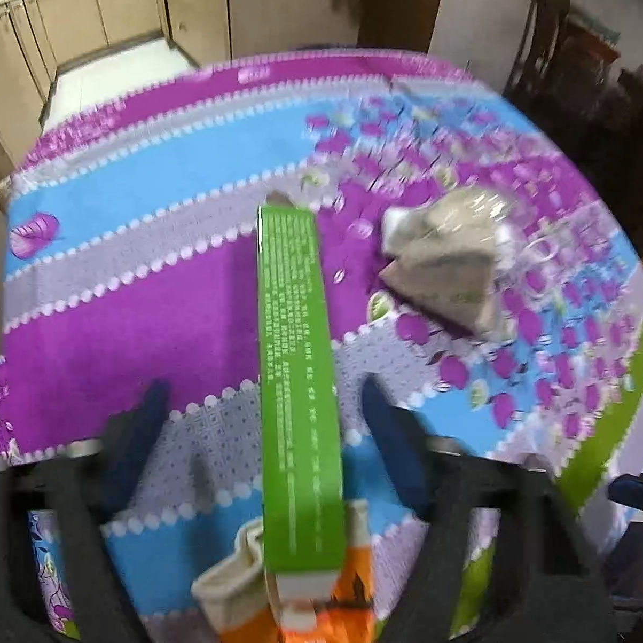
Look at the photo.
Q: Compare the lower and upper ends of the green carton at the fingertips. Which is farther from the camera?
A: The upper end.
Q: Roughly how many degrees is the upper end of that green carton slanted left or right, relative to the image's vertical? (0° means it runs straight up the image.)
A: 4 degrees left.
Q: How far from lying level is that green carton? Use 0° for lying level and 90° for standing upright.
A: 8 degrees.
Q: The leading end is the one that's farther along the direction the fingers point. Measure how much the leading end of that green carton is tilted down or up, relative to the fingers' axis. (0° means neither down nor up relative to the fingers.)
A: 41 degrees up.
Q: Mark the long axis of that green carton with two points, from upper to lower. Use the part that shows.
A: 284,203 and 308,598
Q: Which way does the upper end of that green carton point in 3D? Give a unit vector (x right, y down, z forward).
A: [-0.11, -0.86, 0.50]
